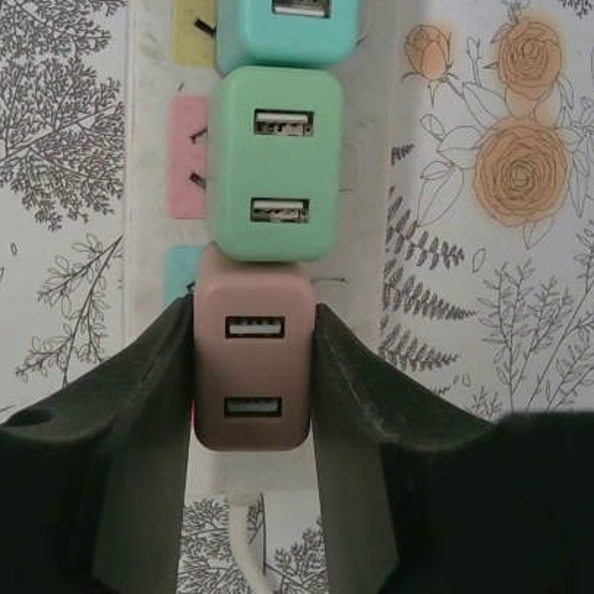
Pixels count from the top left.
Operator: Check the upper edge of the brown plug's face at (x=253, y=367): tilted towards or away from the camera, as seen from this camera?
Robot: Towards the camera.
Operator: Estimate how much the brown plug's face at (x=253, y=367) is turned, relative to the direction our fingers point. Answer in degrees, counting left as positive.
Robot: -8
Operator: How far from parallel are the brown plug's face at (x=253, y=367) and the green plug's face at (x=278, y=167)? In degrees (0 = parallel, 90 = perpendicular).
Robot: 0 degrees.
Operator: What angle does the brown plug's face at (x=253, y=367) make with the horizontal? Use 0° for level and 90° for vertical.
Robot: 5 degrees.
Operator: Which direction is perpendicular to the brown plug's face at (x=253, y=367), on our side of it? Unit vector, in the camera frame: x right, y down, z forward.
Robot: x=0.17, y=0.26, z=-0.95
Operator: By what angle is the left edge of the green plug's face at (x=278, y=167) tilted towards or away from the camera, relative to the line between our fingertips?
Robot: 7 degrees towards the camera.
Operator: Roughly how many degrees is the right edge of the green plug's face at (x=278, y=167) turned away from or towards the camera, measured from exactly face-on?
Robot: 8 degrees away from the camera.
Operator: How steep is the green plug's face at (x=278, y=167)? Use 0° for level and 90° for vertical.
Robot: 5 degrees.
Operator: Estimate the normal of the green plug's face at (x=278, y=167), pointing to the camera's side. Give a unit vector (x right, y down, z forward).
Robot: x=0.17, y=0.26, z=-0.95
